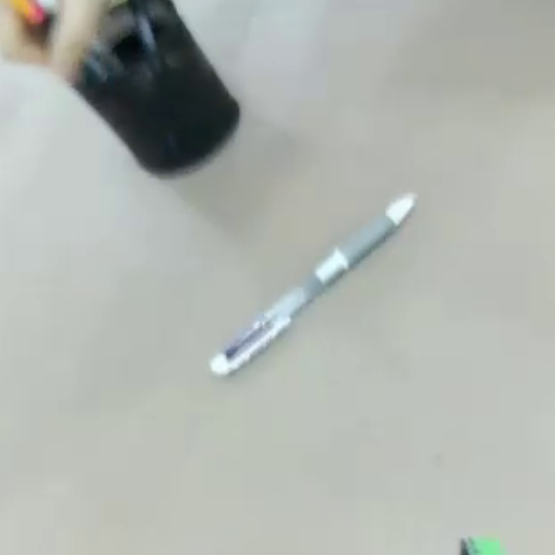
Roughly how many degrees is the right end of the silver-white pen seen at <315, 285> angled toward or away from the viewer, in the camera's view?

Away from the viewer by 5 deg

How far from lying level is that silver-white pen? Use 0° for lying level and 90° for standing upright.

1 deg

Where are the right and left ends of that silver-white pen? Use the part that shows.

<416, 197> and <215, 374>

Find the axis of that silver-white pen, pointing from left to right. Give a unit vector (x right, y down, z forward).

(0.74, -0.67, 0.04)

